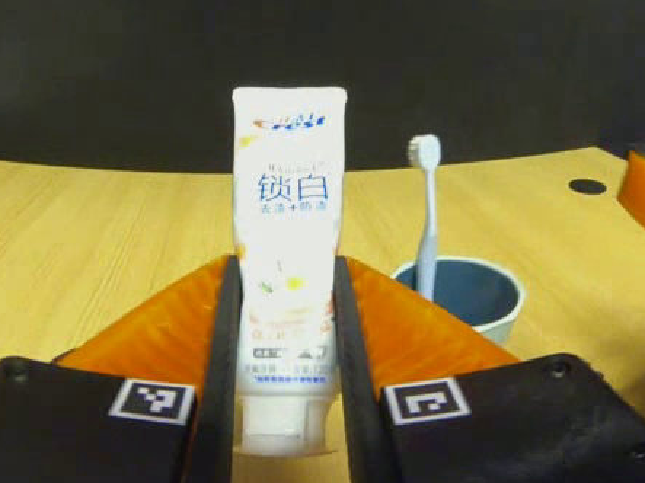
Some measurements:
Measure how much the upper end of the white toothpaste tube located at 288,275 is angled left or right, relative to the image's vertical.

0 degrees

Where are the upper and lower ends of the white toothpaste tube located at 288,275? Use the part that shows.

288,87 and 287,456

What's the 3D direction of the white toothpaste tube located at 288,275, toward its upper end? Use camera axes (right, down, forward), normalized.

[-0.02, -0.99, 0.12]

